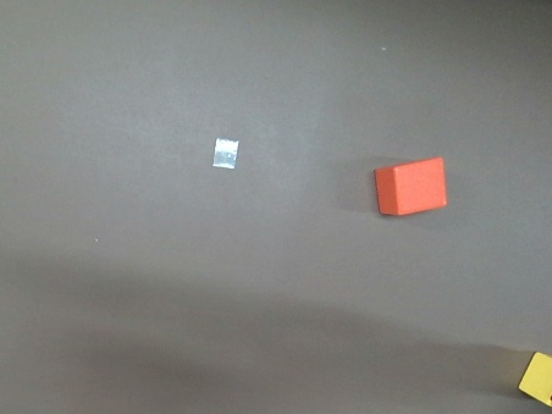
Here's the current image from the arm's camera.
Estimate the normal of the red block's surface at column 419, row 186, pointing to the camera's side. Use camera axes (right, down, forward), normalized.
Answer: [0.19, 0.03, -0.98]
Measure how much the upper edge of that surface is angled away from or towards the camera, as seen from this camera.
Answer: towards by 1°
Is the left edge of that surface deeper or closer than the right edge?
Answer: closer
